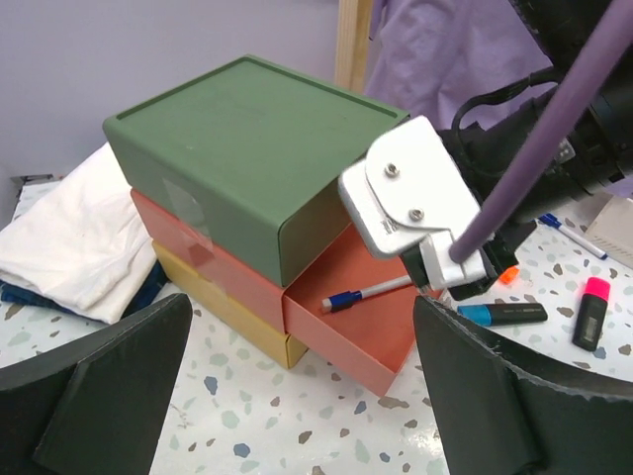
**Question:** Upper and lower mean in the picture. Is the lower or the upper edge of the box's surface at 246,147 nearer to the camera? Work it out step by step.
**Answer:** Normal (right, down, forward): [0.02, -0.67, -0.74]
Result: The lower edge

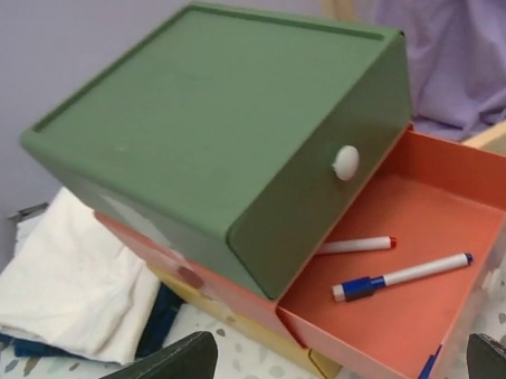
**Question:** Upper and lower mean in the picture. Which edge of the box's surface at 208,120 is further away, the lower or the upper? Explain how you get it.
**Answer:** Normal (right, down, forward): [-0.36, -0.67, -0.65]
Result: The upper edge

